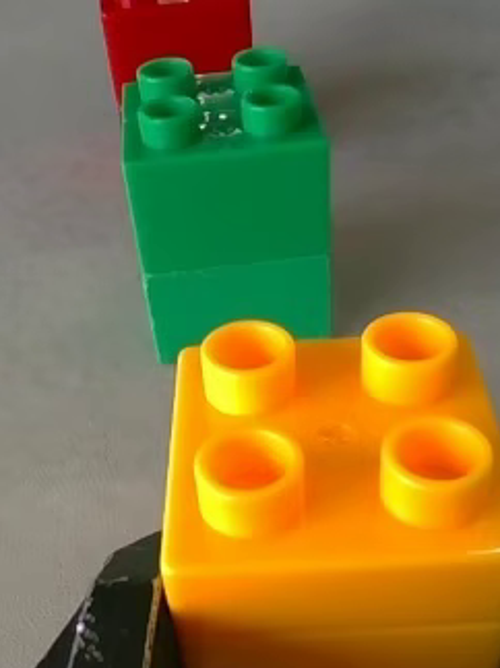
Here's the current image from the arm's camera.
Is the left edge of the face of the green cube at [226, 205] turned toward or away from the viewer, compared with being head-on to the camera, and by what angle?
Toward by 4°.
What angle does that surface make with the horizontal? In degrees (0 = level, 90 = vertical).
89°.
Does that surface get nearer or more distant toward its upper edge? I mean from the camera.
Nearer.
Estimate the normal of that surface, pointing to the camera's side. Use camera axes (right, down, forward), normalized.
(0.09, 0.57, -0.82)
